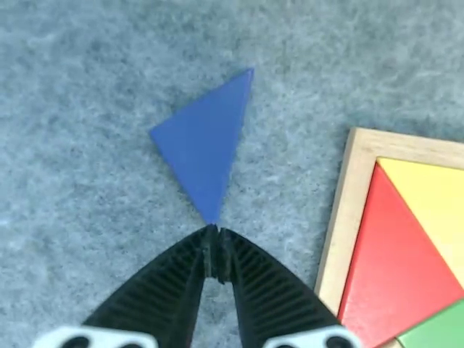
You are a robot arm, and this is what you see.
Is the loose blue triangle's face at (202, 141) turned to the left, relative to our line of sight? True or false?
True
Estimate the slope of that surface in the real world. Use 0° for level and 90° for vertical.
4 deg
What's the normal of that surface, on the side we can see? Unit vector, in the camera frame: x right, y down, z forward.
[-0.13, 0.19, -0.97]
